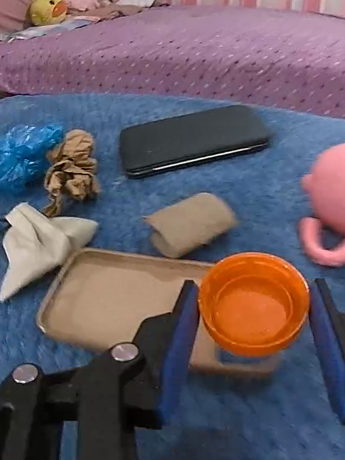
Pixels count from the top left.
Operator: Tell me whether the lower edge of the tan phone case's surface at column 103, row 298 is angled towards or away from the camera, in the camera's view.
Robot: Towards the camera
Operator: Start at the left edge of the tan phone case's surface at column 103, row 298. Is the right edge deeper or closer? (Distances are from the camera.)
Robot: Closer
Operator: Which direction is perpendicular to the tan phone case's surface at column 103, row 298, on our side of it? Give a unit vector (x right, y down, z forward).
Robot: [-0.08, -0.74, -0.66]
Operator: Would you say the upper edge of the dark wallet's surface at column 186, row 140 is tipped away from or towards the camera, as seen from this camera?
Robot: Away from the camera
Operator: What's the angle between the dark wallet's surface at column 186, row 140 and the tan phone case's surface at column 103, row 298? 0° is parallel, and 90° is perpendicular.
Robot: 10°
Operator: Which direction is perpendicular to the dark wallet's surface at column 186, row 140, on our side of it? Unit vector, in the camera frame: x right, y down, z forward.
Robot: [-0.12, -0.62, -0.77]
